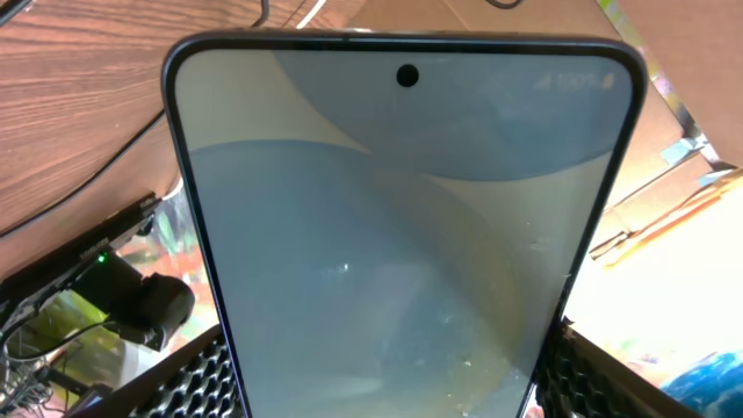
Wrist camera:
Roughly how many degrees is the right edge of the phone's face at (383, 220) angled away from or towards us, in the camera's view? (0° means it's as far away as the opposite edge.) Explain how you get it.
Normal (right, down, forward): (0.00, 0.43, -0.90)
Result: 2 deg away
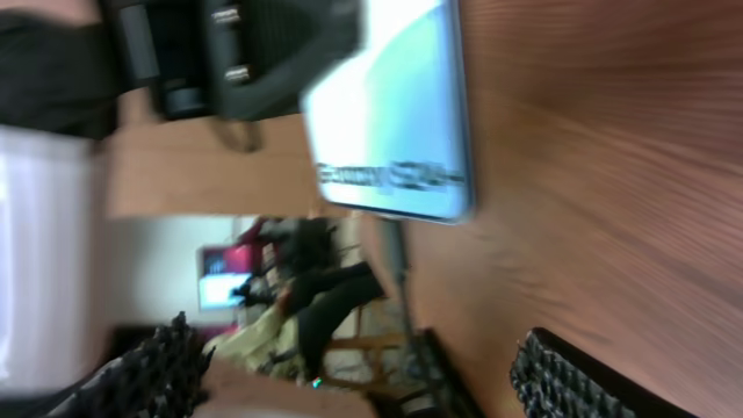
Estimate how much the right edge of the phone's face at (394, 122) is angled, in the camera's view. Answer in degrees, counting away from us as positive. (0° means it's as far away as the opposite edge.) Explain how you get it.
Normal (right, down, forward): (-0.75, 0.23, -0.62)
Result: -45
